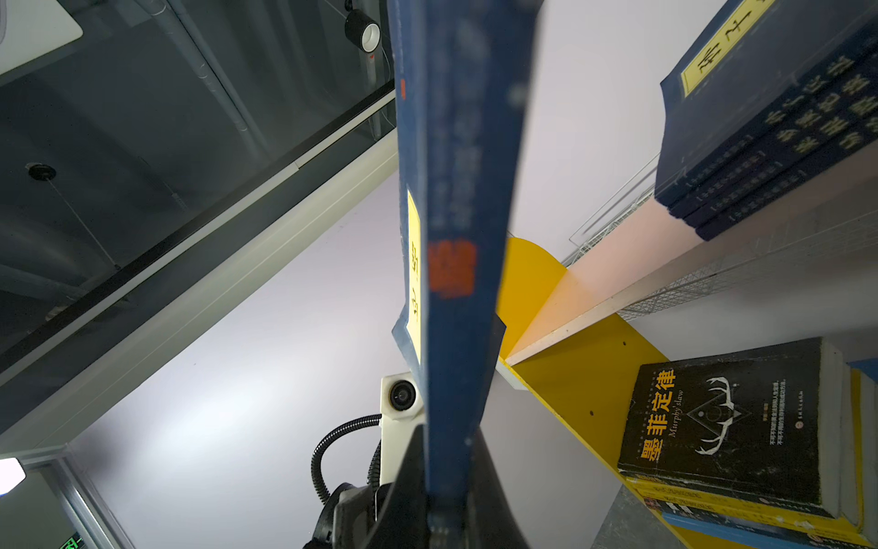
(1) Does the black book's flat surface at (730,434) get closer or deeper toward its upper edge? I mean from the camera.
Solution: Deeper
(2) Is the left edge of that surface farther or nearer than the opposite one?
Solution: Farther
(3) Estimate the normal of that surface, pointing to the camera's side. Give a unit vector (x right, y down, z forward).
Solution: (-0.81, -0.59, 0.08)
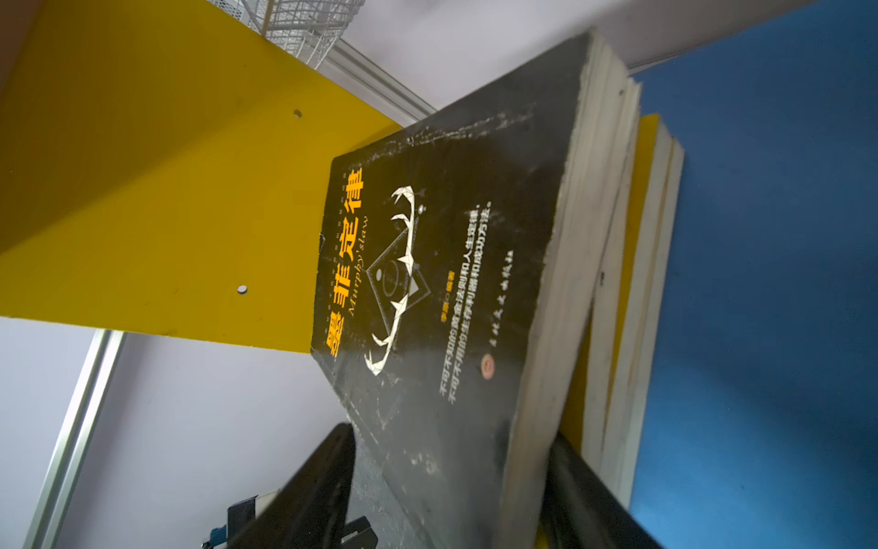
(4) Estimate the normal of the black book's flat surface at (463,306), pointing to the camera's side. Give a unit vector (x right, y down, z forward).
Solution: (-0.81, -0.15, -0.56)
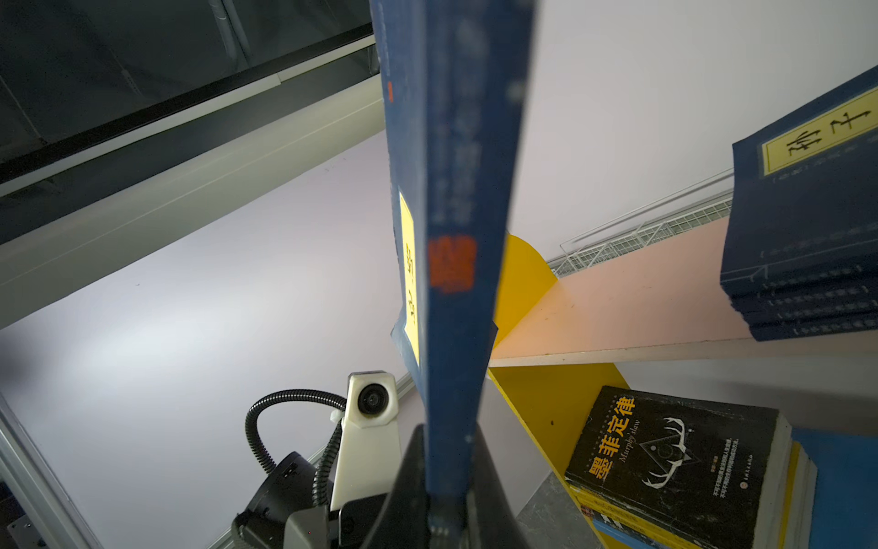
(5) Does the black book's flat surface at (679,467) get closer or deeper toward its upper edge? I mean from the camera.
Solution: Deeper
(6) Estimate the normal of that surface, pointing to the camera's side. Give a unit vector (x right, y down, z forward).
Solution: (-0.67, -0.73, -0.10)
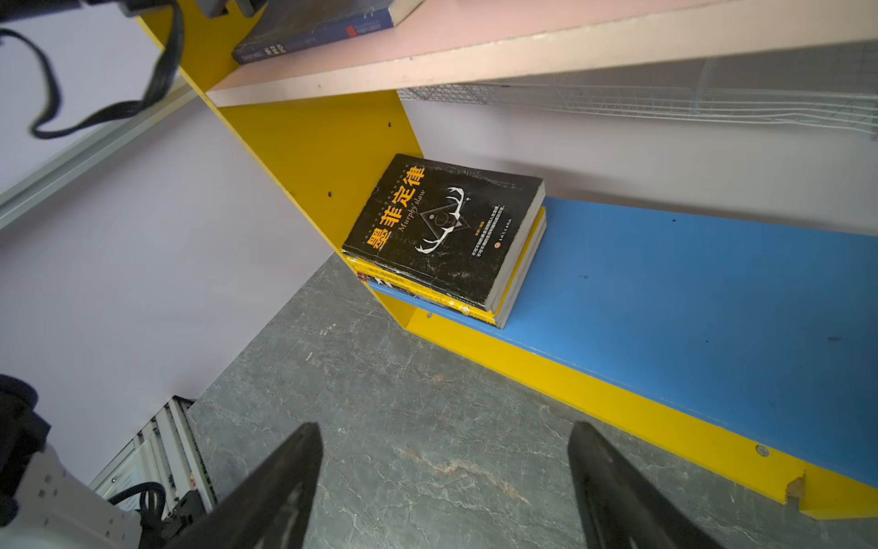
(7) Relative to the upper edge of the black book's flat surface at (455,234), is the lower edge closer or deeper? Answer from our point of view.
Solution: Closer
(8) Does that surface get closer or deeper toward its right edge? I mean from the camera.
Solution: Closer
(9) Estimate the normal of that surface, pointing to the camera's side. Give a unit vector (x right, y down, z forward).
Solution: (-0.38, -0.47, -0.80)
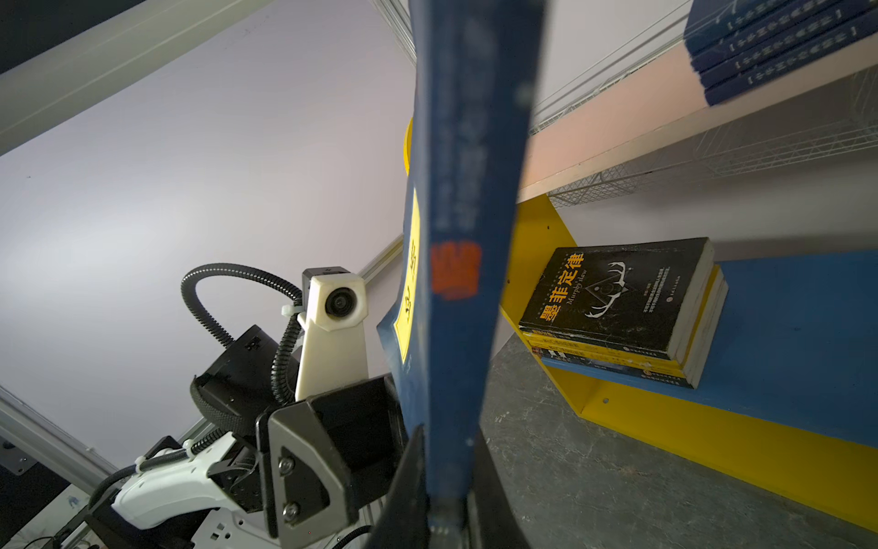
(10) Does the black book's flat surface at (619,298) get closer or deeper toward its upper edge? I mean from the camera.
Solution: Deeper
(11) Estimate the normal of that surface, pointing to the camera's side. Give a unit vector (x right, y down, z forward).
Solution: (-0.69, -0.65, -0.33)
